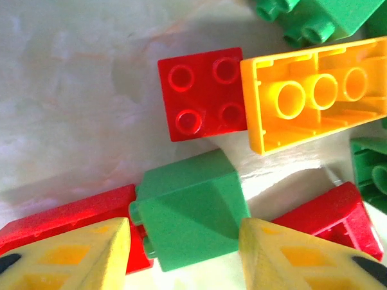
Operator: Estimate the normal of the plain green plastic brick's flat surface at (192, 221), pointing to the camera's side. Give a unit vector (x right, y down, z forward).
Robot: [0.07, 0.24, -0.97]
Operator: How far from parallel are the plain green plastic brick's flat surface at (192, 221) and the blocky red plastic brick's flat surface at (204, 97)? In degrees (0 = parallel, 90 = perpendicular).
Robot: 3 degrees
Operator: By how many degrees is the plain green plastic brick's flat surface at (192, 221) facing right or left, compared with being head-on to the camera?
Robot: 4 degrees right
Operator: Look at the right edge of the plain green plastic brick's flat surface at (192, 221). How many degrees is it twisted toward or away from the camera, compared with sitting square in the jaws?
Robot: 2 degrees away
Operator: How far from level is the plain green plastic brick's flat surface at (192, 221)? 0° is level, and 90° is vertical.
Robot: 0 degrees
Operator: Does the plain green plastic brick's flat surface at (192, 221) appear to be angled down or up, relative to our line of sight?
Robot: down
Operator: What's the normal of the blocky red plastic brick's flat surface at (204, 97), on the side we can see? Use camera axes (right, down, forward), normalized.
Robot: [0.05, 0.29, -0.96]
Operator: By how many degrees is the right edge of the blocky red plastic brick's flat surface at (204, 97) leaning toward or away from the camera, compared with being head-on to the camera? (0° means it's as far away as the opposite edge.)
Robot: 5 degrees away
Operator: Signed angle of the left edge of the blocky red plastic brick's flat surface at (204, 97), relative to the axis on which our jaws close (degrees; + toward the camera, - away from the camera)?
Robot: 1
